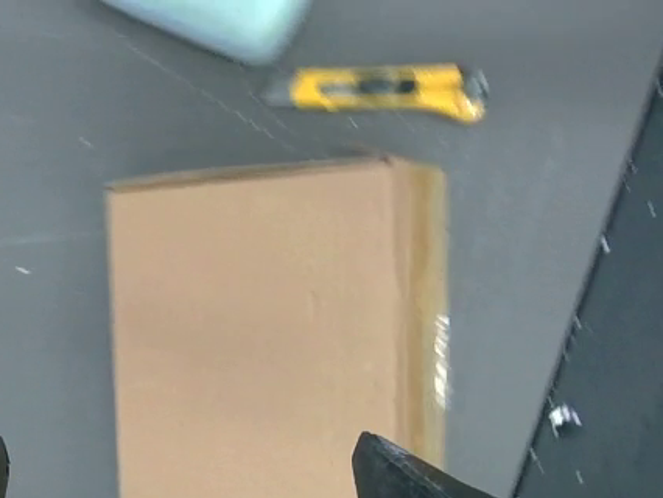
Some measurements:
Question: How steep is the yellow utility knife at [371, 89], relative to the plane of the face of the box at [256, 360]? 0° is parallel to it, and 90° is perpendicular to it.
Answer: 2°

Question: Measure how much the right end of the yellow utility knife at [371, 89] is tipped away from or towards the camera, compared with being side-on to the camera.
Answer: 2° away

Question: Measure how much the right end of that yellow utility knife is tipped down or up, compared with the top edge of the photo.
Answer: 0°

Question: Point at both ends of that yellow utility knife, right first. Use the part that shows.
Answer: [489, 88] and [264, 90]

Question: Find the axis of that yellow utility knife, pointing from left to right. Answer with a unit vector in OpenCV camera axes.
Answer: x=1.00, y=0.07, z=0.00

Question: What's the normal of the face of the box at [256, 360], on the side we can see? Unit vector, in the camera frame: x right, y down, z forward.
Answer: x=-0.03, y=-0.13, z=-0.99

